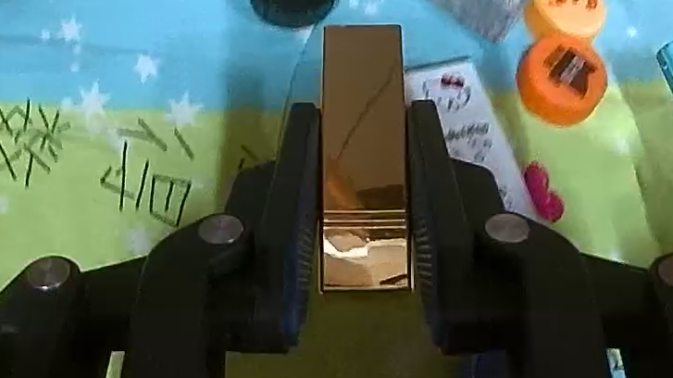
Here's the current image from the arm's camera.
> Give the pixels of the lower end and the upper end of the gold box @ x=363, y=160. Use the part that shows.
x=359, y=293 and x=367, y=25
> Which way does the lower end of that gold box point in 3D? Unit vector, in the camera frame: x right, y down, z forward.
(-0.05, 0.97, -0.22)
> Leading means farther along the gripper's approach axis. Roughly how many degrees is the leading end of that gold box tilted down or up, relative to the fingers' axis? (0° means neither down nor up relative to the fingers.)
up by 40°
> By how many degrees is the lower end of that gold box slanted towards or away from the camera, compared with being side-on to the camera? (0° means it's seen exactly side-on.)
towards by 17°
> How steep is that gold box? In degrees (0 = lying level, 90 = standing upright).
5°
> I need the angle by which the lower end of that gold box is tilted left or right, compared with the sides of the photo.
left by 2°
